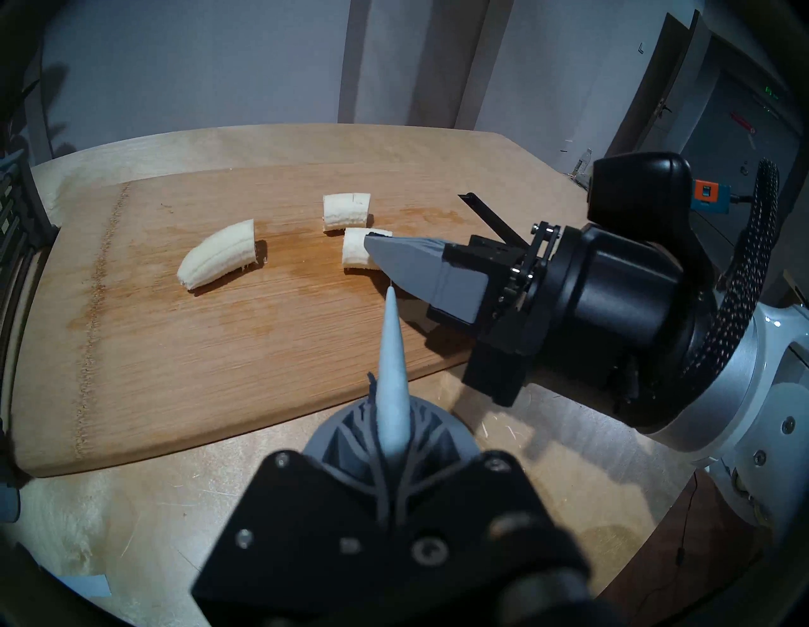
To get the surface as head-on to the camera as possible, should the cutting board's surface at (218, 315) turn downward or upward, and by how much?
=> Turn it 41 degrees down
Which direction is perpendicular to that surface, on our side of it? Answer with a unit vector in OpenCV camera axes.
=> (0.21, -0.64, -0.74)
